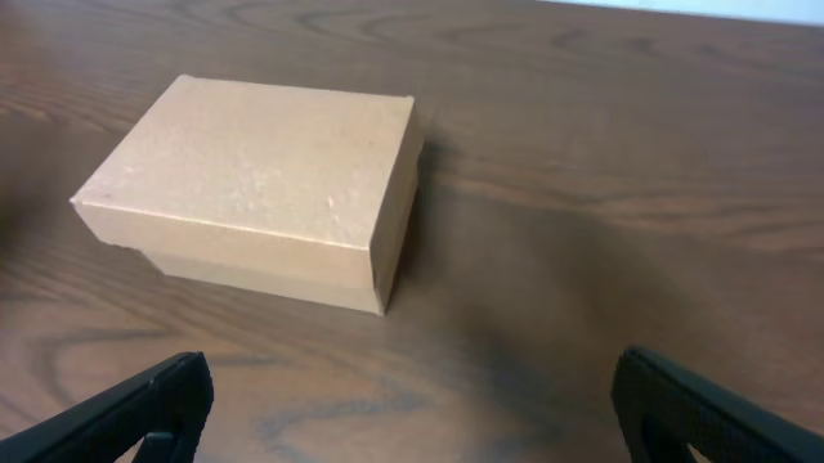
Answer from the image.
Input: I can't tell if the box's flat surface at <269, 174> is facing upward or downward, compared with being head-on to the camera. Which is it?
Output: up
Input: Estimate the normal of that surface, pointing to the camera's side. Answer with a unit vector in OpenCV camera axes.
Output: [-0.02, -0.56, -0.83]
